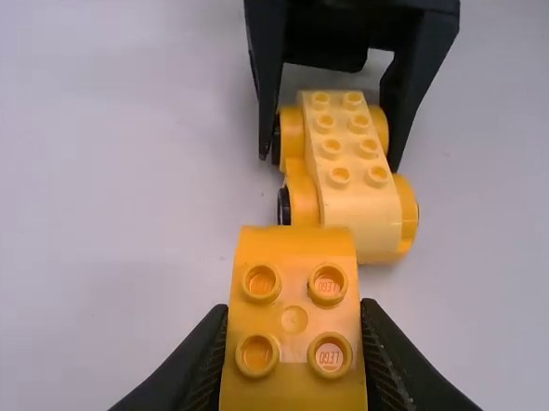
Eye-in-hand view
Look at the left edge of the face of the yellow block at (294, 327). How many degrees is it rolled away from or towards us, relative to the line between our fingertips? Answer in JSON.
{"direction": "towards", "degrees": 1}
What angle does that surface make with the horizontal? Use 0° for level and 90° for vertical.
6 deg
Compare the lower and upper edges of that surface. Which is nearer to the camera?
lower
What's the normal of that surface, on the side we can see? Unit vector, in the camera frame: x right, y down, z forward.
[-0.03, -0.48, -0.88]
